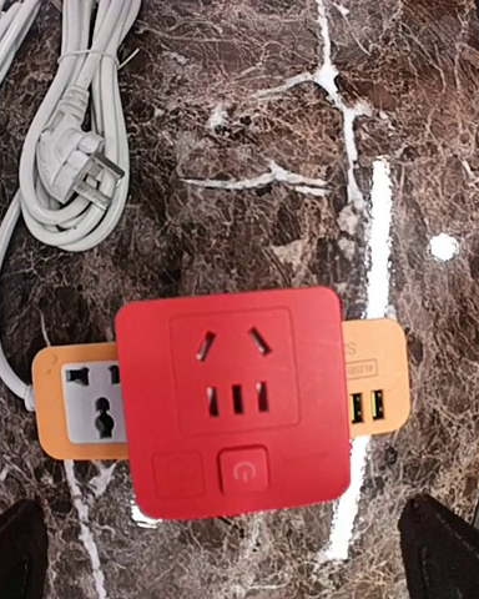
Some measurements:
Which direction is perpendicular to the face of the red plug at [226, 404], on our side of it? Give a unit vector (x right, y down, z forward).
x=0.07, y=-0.09, z=-0.99

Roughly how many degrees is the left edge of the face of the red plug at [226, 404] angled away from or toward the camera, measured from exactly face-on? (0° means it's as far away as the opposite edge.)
2 deg toward

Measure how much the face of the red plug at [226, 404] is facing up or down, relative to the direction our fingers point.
29 deg up

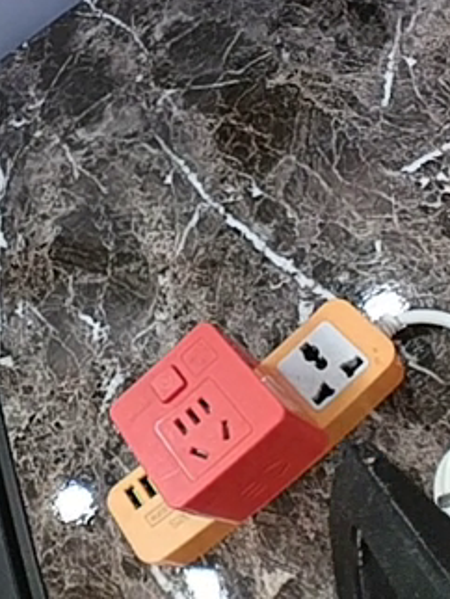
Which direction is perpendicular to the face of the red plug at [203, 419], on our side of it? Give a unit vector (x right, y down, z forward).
x=-0.41, y=-0.39, z=-0.83

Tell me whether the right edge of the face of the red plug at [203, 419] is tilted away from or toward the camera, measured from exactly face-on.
toward

